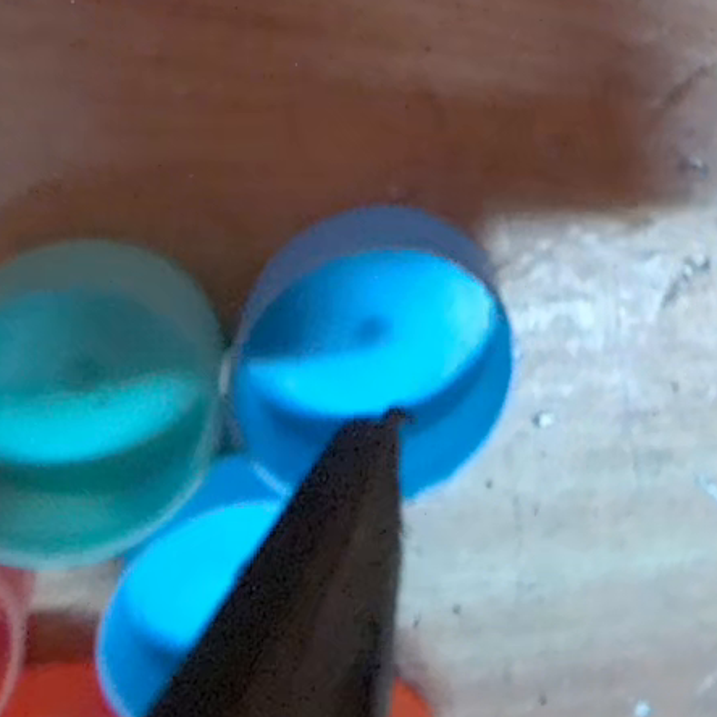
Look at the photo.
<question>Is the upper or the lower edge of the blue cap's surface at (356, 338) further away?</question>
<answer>Lower</answer>
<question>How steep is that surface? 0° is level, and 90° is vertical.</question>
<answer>5°</answer>
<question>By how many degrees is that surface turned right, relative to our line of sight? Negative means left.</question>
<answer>1</answer>
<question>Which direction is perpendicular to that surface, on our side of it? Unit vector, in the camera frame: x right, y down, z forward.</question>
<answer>(0.01, 0.64, -0.77)</answer>
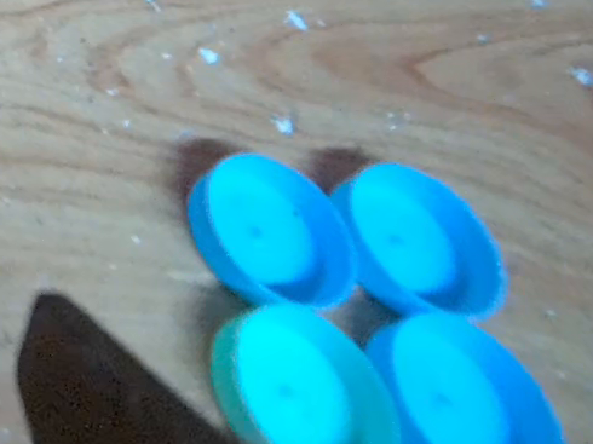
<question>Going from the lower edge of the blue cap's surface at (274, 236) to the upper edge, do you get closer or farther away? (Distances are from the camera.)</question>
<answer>Farther away</answer>
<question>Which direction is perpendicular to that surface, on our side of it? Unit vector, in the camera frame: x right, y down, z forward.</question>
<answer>(0.61, -0.28, -0.74)</answer>
